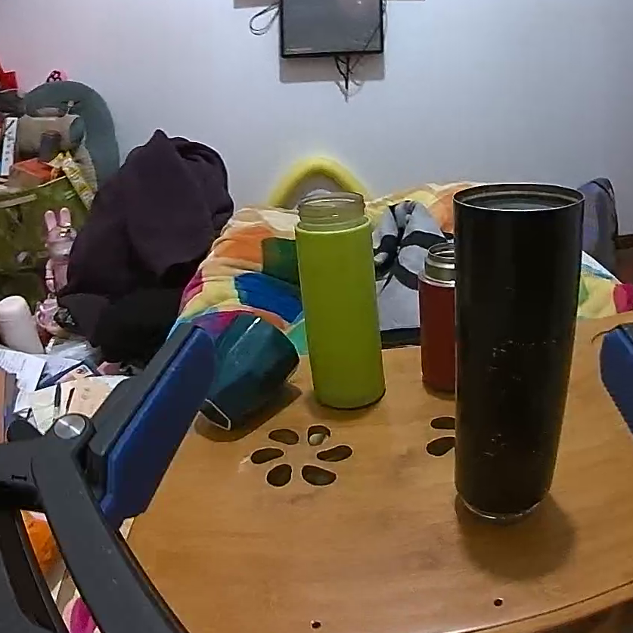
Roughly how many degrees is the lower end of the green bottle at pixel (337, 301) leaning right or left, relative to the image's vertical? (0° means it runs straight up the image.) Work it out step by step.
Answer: Ends: lower (350, 408); upper (327, 193)
Result: Right by 6 deg
